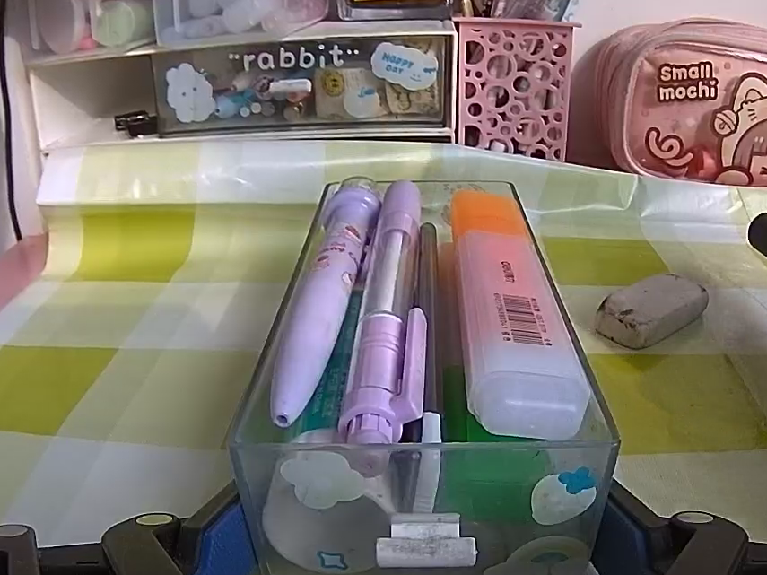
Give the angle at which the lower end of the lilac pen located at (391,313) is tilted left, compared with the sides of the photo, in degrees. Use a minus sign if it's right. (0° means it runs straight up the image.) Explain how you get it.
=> Ends: lower (385,446); upper (397,180)
Result: 3
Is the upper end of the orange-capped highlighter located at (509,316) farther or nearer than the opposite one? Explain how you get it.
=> Ends: upper (478,185); lower (537,447)
Axis, lower to upper (right, down, forward): x=0.05, y=-0.45, z=0.89
Result: farther
